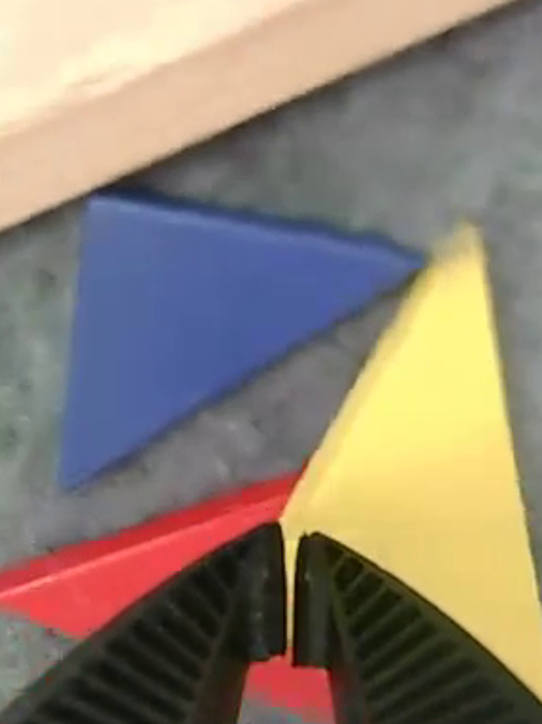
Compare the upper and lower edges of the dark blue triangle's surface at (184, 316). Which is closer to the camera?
upper
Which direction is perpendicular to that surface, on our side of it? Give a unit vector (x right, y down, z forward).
x=0.02, y=0.40, z=-0.92
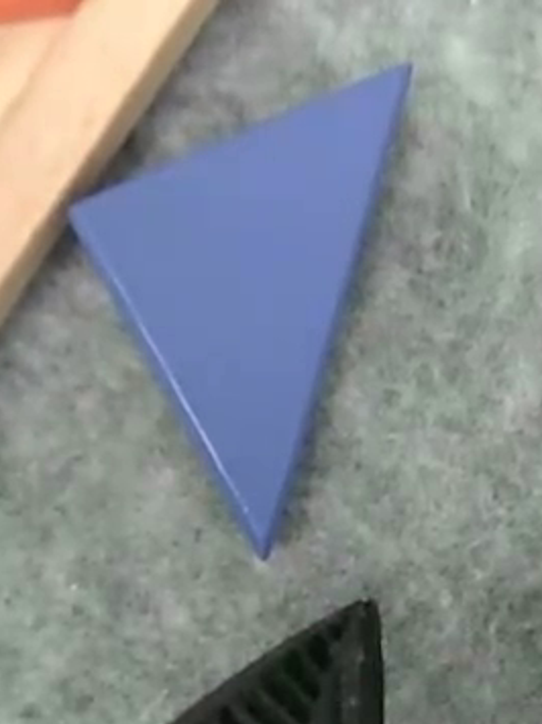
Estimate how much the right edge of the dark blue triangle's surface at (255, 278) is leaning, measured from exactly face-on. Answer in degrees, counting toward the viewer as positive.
-4
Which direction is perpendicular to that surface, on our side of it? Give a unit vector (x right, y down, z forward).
x=0.08, y=-0.10, z=-0.99
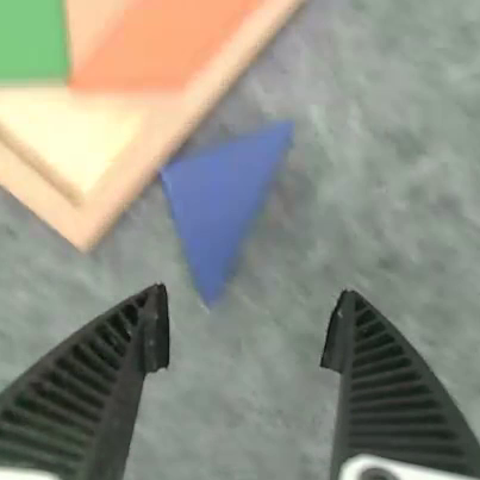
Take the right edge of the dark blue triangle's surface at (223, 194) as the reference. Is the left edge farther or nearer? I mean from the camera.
nearer
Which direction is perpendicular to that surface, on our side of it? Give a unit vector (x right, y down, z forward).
x=0.23, y=0.15, z=-0.96
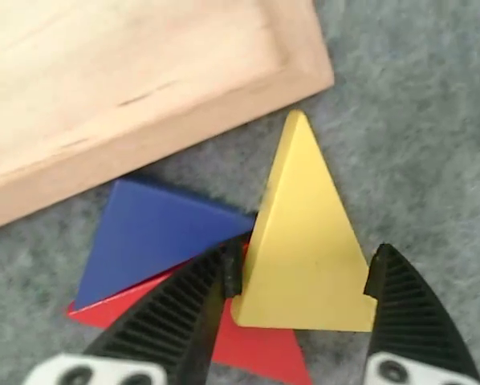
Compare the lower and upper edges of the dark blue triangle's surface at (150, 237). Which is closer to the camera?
upper
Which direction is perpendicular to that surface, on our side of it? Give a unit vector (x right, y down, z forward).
x=0.14, y=0.36, z=-0.92
